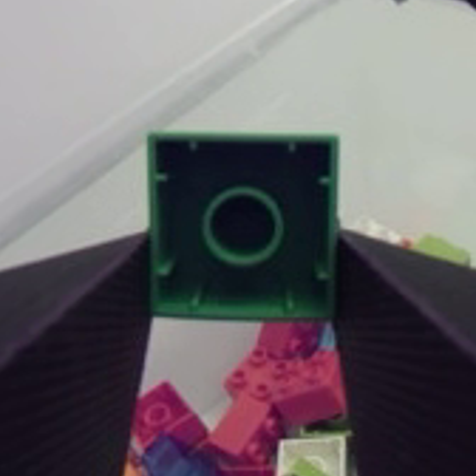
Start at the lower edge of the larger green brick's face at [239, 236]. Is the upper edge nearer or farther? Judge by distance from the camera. Nearer
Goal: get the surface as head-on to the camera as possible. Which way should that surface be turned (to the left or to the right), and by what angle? Turn it right by 2°
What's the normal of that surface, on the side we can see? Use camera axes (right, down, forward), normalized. (-0.03, 0.16, -0.99)
